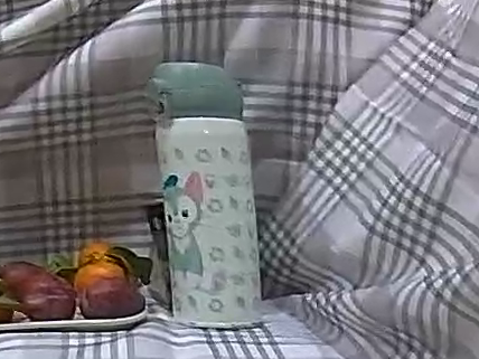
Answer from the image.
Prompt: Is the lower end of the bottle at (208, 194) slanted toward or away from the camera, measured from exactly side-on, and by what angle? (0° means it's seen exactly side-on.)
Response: toward by 1 degree

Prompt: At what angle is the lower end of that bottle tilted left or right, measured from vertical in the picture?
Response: right by 6 degrees

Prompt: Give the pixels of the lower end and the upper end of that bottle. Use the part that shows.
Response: (219, 328) and (191, 62)

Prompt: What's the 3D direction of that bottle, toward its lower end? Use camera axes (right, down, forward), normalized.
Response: [0.04, 1.00, -0.04]

